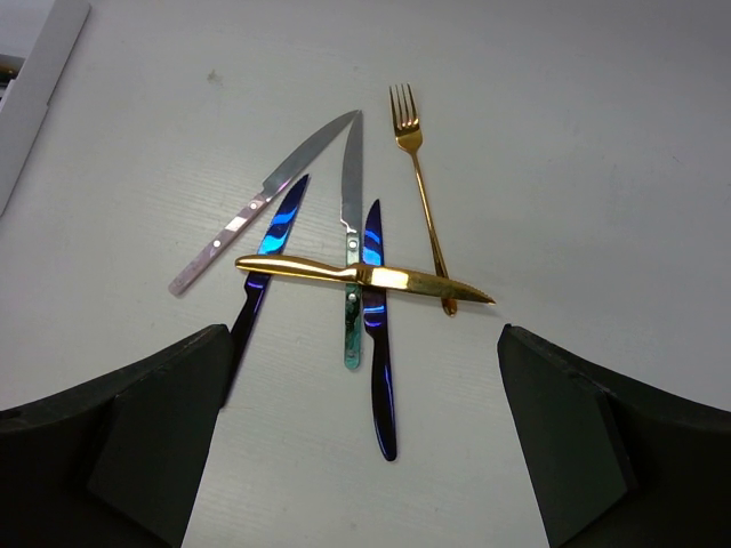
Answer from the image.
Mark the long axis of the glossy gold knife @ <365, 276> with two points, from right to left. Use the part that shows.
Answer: <496, 294> and <236, 259>
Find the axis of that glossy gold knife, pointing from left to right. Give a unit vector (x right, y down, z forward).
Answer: x=0.98, y=0.13, z=-0.13
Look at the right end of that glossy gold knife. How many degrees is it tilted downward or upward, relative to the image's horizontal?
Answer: down by 8°
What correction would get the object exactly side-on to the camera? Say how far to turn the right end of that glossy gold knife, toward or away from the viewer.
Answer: turn it away from the viewer by 8°
